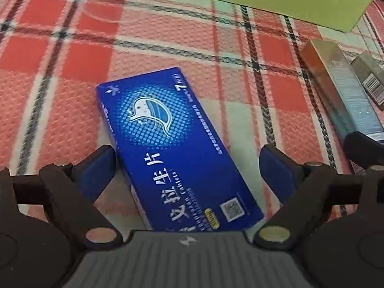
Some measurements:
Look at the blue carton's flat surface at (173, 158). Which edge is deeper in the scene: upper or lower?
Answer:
the upper edge
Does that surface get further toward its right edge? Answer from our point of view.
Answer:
yes
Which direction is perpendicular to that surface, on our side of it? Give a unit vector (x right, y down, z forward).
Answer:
(0.21, -0.45, -0.87)
